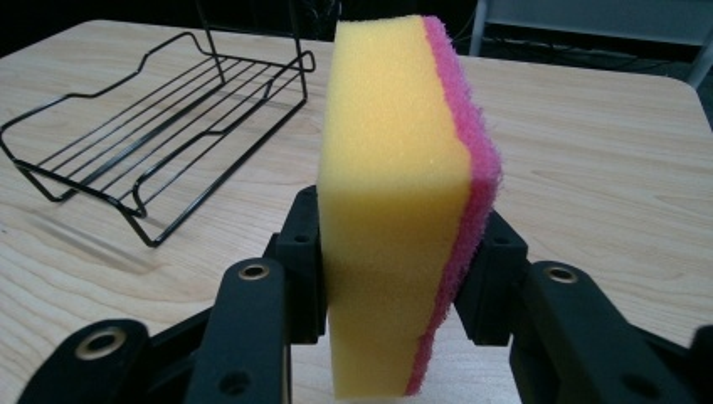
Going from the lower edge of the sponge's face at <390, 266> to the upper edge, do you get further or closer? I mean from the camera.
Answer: Closer
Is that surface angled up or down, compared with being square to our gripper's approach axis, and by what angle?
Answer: 21° down
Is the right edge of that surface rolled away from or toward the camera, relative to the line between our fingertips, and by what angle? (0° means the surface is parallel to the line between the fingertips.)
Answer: 2° toward
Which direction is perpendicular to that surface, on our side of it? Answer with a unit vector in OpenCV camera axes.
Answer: (-0.04, 0.62, -0.78)
